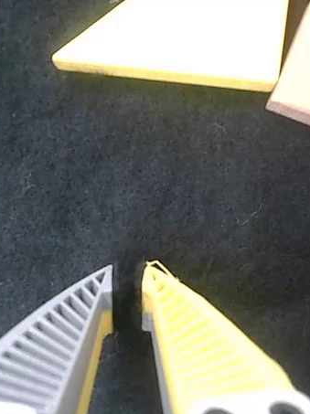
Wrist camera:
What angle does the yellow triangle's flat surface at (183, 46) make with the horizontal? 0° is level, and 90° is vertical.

0 deg

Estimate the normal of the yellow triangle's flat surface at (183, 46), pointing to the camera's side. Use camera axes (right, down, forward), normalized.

[-0.02, -0.07, -1.00]

